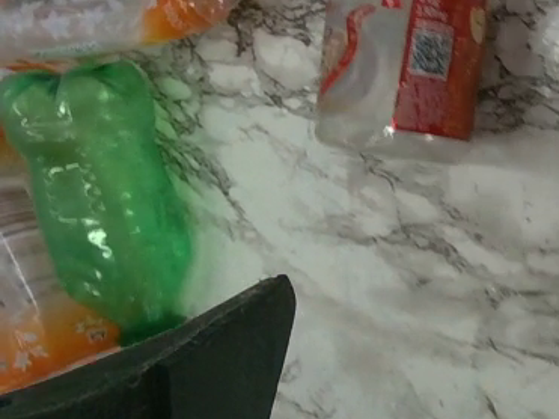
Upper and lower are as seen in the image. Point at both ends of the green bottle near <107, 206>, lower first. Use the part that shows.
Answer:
<149, 337> and <63, 67>
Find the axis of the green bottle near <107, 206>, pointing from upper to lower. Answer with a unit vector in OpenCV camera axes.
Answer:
(0.19, 0.94, 0.29)
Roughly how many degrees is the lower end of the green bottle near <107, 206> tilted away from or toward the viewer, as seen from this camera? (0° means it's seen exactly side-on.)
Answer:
14 degrees away
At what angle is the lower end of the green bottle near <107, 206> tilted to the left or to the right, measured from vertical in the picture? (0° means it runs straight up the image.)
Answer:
18 degrees right
